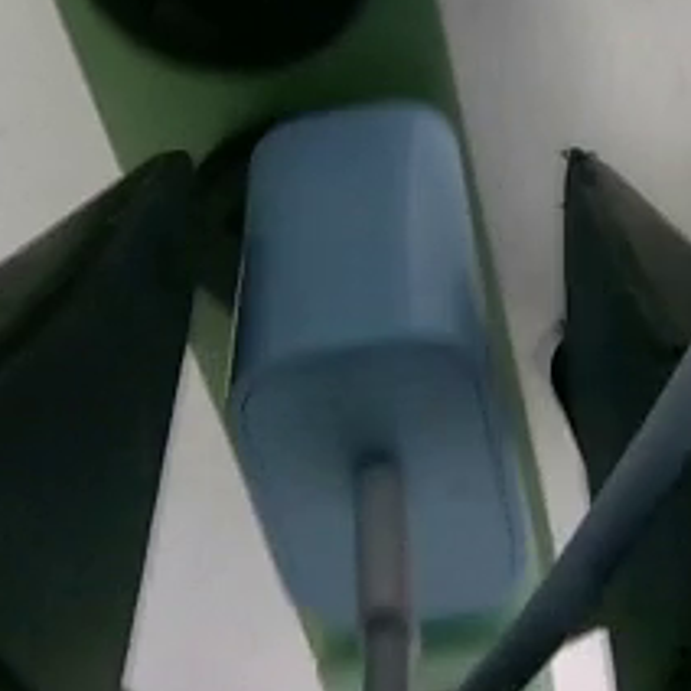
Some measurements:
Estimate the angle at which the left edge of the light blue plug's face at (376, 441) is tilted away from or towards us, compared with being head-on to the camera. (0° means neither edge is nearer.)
Towards by 8°

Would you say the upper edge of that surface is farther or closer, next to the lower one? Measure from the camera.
Closer

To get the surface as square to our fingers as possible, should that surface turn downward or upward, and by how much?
Turn it down by 24°

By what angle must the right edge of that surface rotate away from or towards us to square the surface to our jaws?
Turn it towards us by 8°

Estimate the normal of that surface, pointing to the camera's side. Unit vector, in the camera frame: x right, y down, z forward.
(0.08, 0.63, -0.77)

